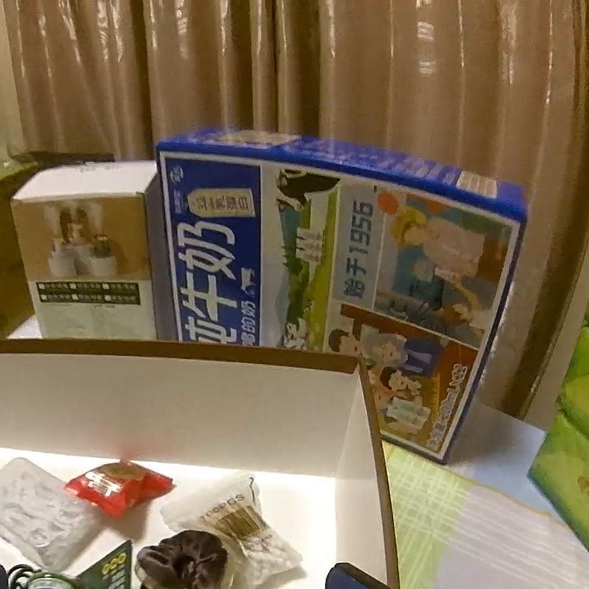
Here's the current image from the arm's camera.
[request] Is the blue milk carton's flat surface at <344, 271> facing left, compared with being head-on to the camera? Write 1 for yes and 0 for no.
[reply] 1
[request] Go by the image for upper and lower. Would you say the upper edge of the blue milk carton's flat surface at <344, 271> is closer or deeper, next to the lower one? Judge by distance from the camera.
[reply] closer
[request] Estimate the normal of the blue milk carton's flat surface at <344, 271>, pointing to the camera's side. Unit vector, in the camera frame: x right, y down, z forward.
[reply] x=-0.39, y=0.41, z=-0.82
